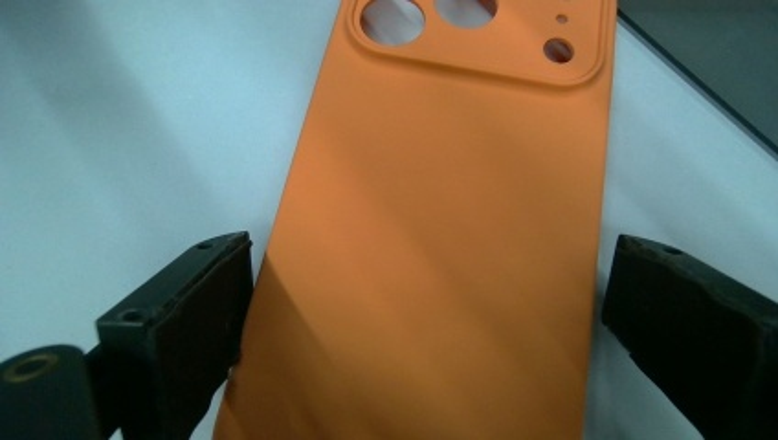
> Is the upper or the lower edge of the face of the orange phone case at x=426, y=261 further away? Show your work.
Normal (right, down, forward): [-0.02, -0.25, -0.97]
Result: The upper edge.
